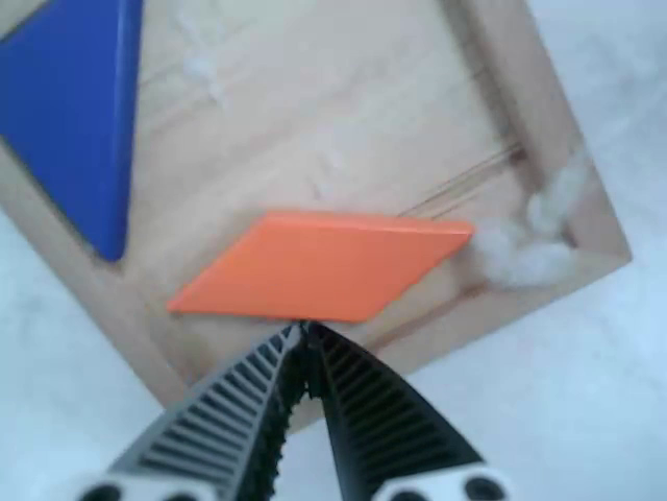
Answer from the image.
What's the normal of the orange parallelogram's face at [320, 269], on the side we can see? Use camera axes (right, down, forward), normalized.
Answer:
x=-0.03, y=0.32, z=-0.95
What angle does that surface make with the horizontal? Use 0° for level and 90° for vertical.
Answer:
3 degrees
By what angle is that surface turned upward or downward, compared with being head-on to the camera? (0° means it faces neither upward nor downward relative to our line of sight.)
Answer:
downward by 21 degrees
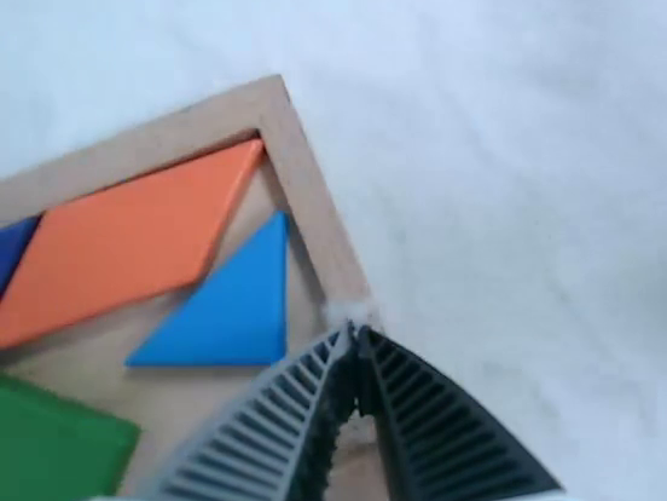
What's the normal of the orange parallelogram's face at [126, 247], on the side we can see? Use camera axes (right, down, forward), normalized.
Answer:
x=-0.08, y=-0.08, z=-0.99
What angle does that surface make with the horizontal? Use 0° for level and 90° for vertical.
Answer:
5 degrees
